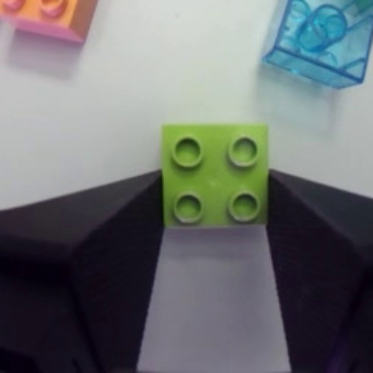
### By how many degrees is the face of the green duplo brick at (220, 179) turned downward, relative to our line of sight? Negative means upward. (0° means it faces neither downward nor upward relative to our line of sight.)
10

